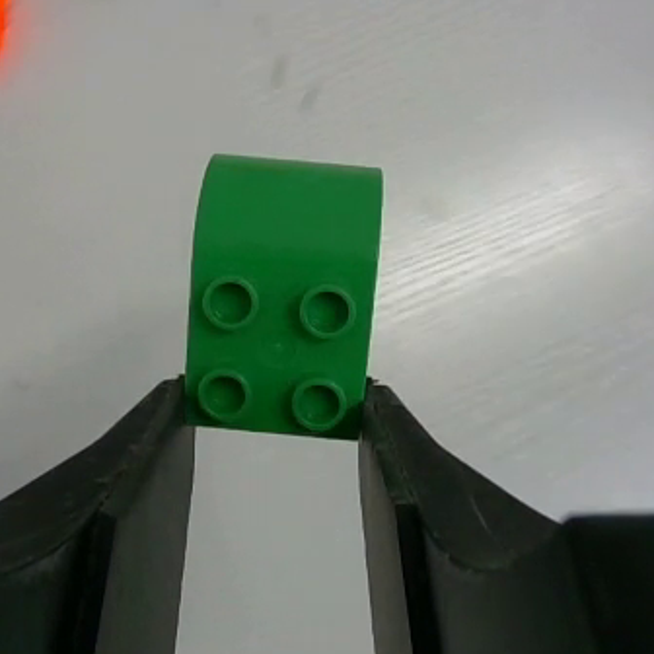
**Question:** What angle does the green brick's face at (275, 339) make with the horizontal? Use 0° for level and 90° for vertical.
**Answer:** 15°

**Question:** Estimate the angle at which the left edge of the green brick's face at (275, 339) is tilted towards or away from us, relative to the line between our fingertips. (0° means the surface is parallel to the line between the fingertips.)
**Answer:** away by 1°

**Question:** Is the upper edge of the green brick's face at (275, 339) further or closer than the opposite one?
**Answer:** closer

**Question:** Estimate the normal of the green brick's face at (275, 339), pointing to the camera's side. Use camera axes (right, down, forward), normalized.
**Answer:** (0.01, 0.19, -0.98)

